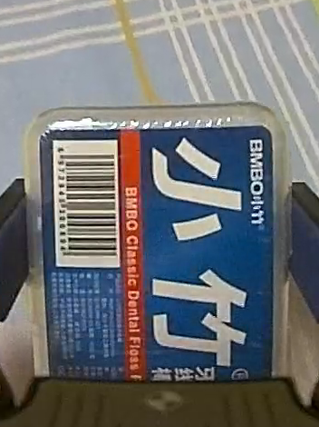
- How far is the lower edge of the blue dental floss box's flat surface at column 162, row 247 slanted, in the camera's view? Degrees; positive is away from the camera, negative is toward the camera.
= 5
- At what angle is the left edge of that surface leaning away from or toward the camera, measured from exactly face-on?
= toward by 1°
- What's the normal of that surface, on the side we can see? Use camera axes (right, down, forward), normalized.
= x=0.01, y=0.04, z=-1.00
